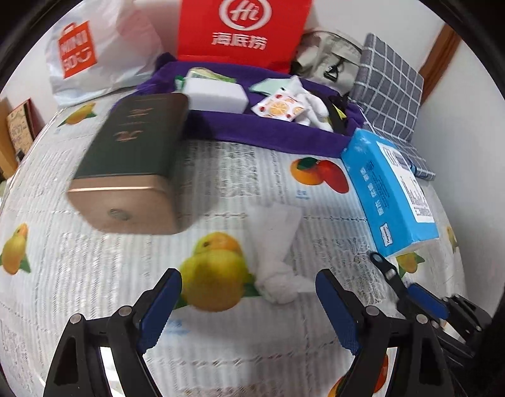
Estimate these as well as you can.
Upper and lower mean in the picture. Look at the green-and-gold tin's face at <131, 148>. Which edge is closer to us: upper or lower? The lower edge
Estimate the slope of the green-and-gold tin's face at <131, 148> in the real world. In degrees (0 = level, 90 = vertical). 1 degree
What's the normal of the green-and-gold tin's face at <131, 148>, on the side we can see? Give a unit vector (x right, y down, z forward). x=0.23, y=-0.55, z=-0.81
